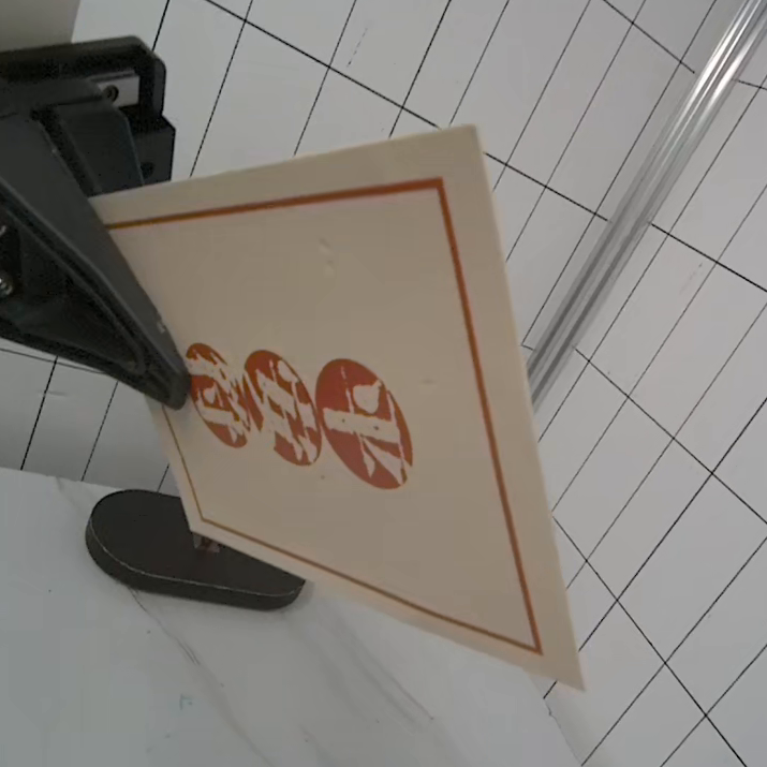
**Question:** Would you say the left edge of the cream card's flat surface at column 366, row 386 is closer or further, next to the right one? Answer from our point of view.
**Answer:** further

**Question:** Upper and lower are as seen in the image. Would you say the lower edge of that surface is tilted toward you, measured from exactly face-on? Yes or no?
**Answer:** no

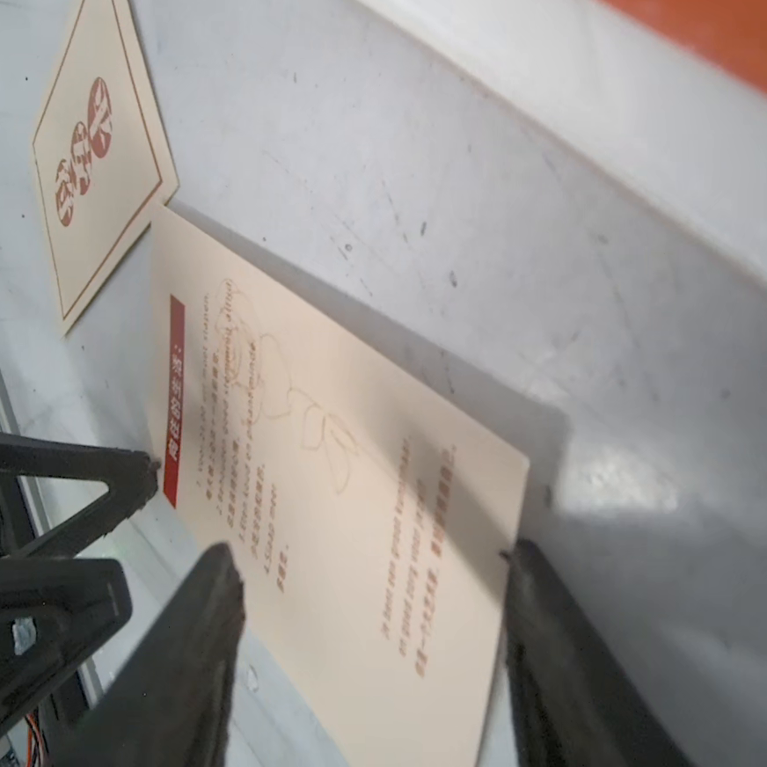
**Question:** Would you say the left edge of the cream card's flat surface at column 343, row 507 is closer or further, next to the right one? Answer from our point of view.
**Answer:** further

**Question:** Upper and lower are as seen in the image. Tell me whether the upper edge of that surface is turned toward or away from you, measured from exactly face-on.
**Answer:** toward me

